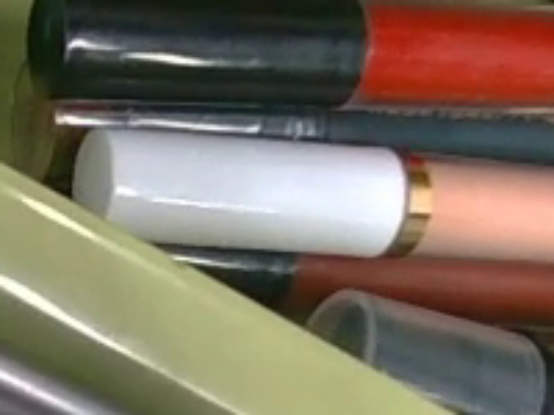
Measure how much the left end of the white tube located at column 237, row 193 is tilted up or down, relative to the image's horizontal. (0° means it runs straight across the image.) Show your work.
Ends: left column 74, row 177; right column 405, row 210
Result: 6 deg up

